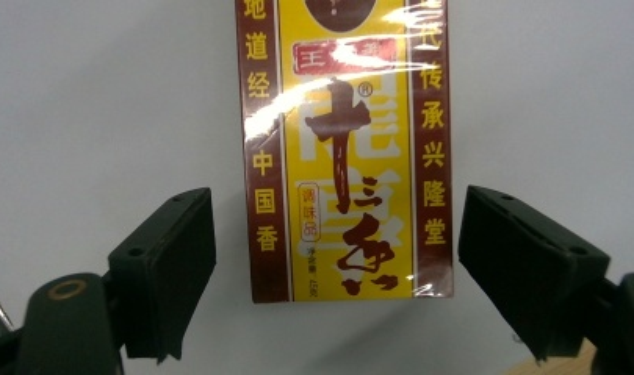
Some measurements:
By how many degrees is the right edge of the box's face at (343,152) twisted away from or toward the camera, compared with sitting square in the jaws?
2° toward

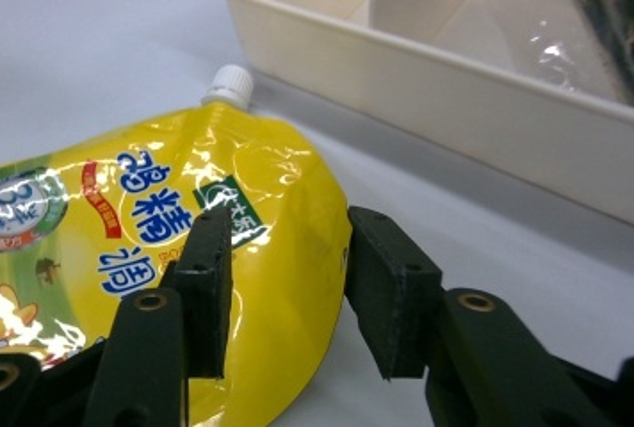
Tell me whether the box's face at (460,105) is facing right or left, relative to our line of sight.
Left

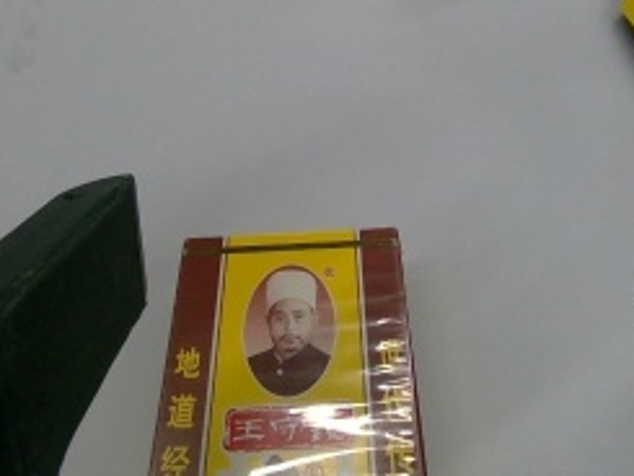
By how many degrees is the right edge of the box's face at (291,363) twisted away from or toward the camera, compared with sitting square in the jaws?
3° toward

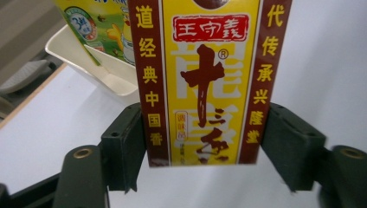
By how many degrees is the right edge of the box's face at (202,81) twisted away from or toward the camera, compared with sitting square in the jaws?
0°

